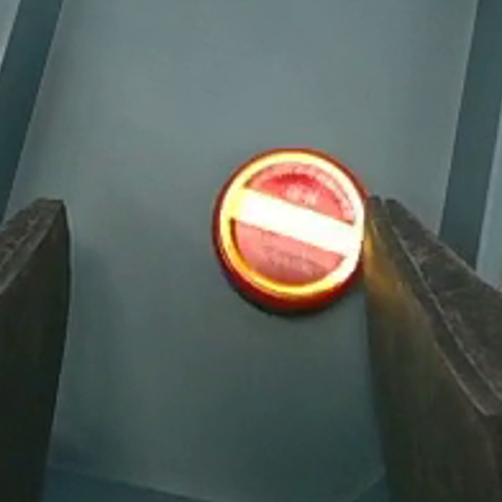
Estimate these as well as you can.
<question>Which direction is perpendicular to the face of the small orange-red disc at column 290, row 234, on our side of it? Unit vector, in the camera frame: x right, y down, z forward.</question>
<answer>[0.05, -0.12, -0.99]</answer>
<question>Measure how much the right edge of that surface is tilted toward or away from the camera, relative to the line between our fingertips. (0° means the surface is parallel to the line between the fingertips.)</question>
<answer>Away by 3°</answer>
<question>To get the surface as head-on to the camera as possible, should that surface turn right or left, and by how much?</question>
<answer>Turn it left by 5°</answer>
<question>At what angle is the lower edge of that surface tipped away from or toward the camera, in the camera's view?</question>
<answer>Toward by 8°</answer>
